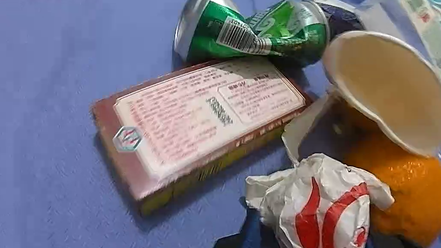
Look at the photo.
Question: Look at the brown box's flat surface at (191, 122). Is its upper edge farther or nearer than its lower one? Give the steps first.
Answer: Normal (right, down, forward): (0.22, -0.56, -0.80)
Result: Farther

